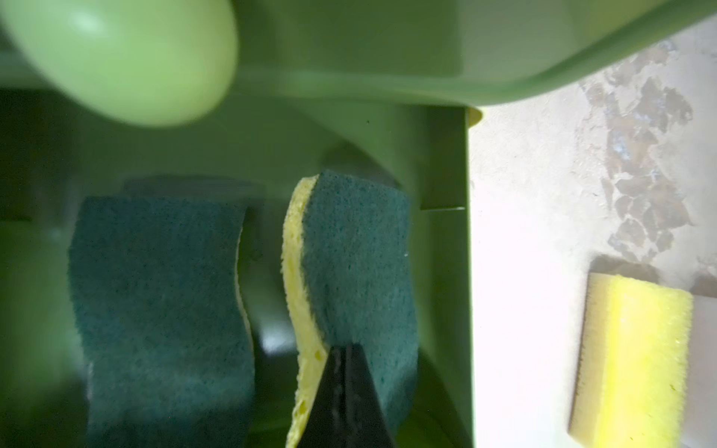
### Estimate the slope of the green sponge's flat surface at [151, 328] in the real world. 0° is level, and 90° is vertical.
2°.

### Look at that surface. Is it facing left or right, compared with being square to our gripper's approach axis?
Right.

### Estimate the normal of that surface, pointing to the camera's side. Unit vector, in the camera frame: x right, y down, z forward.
x=0.25, y=-0.03, z=-0.97

